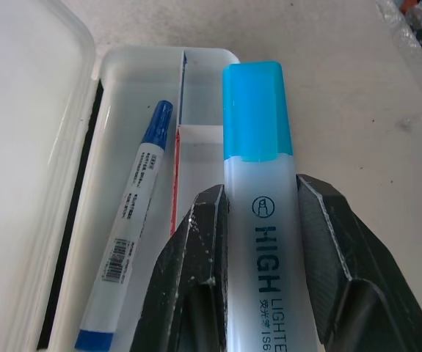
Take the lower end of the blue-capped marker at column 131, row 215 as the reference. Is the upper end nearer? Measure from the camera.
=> No
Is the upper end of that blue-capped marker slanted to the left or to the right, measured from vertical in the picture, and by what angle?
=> 17 degrees right
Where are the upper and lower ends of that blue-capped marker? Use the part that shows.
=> column 166, row 101 and column 89, row 350
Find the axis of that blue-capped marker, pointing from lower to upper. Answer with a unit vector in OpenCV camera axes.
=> x=0.17, y=-0.89, z=0.43
